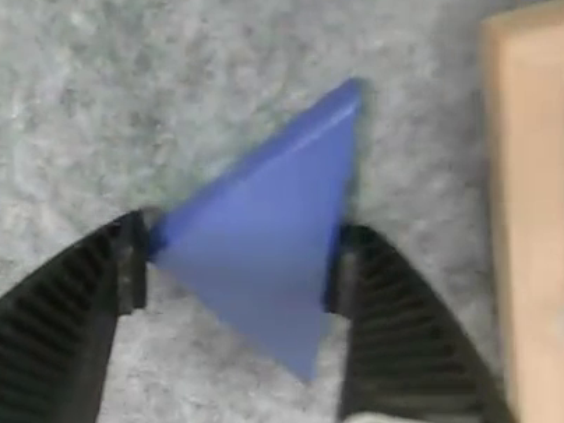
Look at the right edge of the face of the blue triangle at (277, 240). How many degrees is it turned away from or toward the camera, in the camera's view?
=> away by 5°
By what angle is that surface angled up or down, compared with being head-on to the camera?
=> down by 39°
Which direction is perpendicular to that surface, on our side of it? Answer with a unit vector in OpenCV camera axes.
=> x=0.07, y=0.59, z=-0.81
